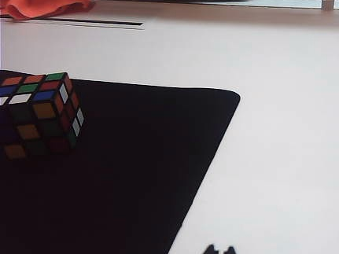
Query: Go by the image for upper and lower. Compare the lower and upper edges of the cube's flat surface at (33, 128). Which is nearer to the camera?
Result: the upper edge
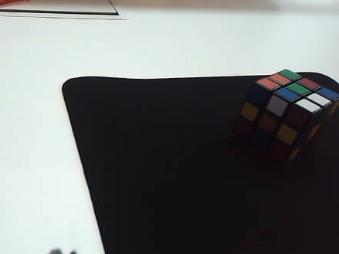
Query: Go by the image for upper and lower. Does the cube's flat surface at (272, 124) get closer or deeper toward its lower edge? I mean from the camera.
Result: deeper
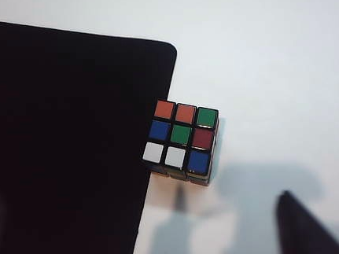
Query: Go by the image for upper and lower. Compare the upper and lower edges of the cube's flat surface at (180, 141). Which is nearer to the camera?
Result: the lower edge
